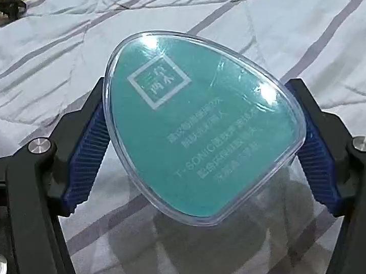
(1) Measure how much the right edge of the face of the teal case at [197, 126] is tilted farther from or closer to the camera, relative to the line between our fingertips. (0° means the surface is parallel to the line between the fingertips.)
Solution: 5 deg closer
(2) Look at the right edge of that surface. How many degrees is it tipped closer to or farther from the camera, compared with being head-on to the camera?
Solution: 6 deg closer
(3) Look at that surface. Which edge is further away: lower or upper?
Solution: upper
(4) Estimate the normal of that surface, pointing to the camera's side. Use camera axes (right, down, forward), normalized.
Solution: (-0.13, -0.33, -0.94)
